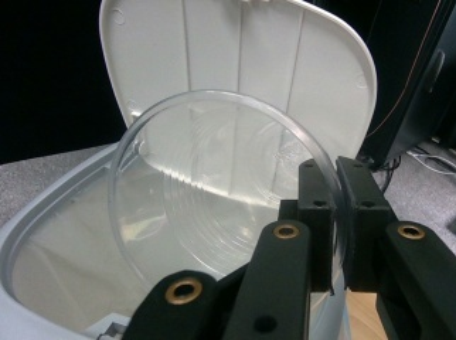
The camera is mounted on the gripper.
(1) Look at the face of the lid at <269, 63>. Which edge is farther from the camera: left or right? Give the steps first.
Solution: Normal (right, down, forward): (-0.39, 0.61, -0.69)
Result: left
